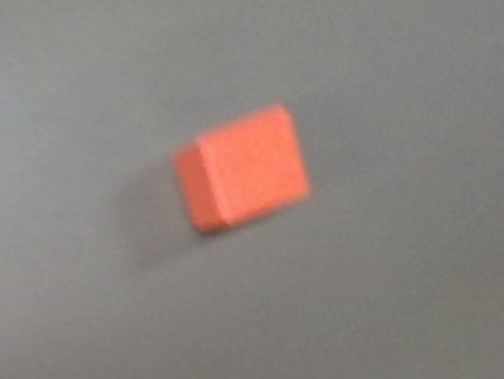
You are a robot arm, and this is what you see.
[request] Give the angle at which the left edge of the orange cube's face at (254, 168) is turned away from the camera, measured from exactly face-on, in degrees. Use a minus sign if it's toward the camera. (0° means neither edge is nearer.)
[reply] -21
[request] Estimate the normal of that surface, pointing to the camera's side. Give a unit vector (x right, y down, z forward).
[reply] (0.36, -0.10, -0.93)
